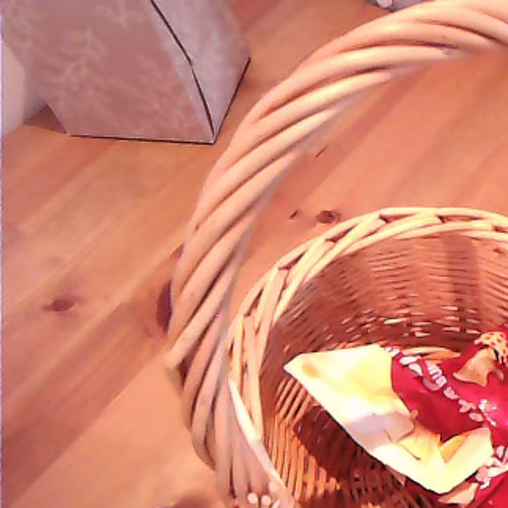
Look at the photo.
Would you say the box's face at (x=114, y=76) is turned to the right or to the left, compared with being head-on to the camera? to the left
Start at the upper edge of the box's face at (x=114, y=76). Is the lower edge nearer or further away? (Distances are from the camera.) further away
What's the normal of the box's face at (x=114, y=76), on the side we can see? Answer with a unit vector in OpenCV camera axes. [-0.28, 0.79, -0.54]
